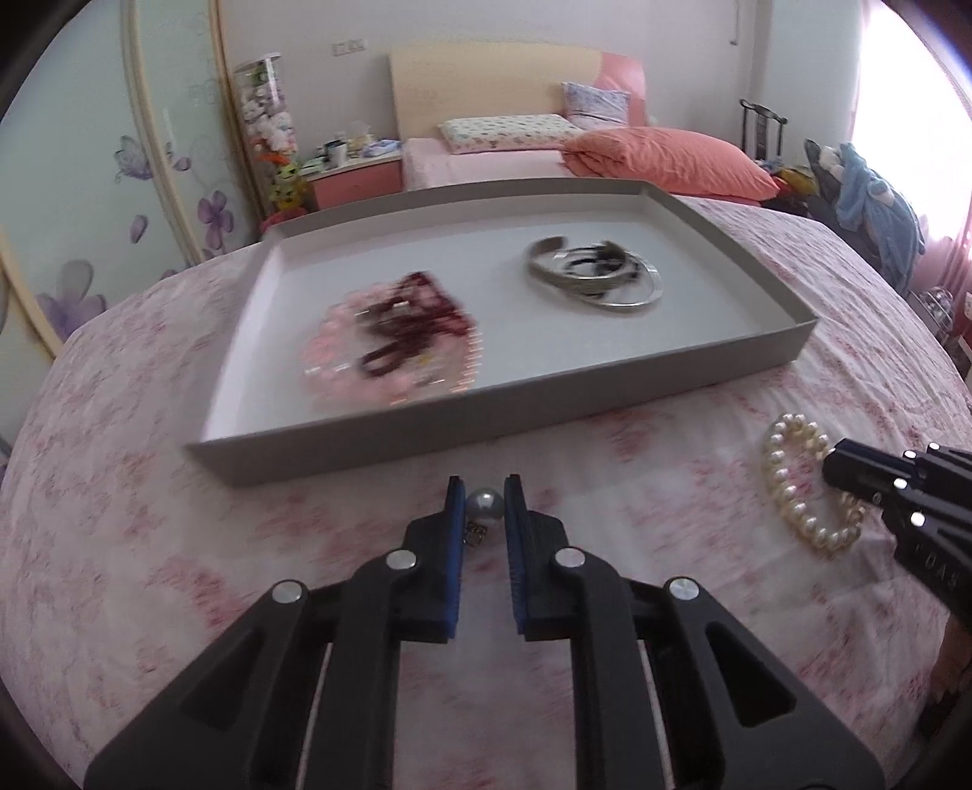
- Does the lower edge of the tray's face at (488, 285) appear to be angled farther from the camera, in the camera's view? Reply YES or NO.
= NO
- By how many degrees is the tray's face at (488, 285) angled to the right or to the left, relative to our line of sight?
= 2 degrees left
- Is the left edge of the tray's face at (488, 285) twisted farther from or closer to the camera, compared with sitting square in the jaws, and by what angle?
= 2 degrees farther
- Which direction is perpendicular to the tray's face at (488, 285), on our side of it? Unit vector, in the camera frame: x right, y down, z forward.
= x=-0.02, y=-0.62, z=-0.78
